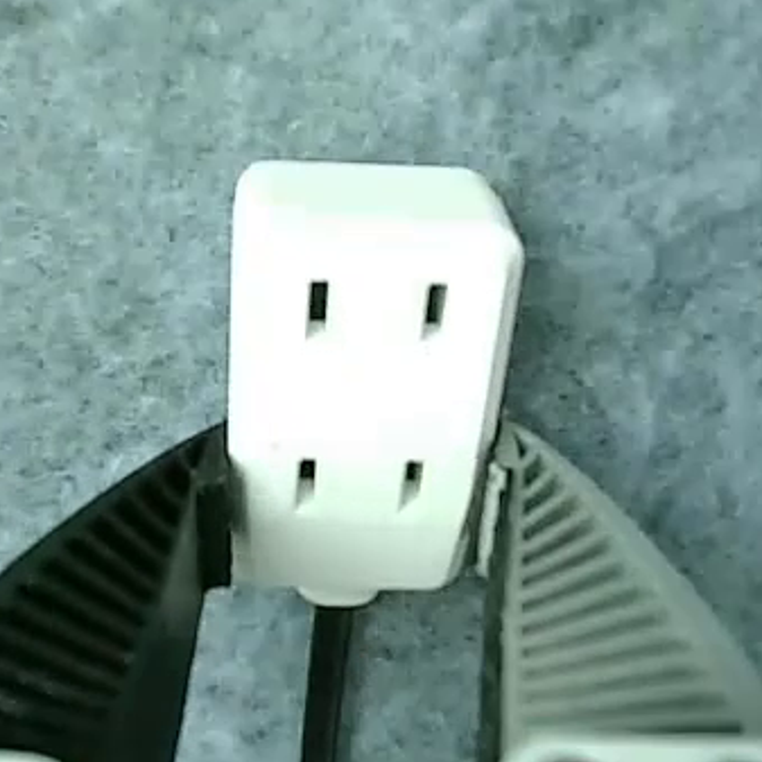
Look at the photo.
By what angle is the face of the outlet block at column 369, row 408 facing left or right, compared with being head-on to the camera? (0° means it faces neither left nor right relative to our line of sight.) 1° right
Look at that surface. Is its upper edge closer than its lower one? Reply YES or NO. YES
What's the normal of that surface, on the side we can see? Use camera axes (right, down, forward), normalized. [0.02, 0.55, -0.84]
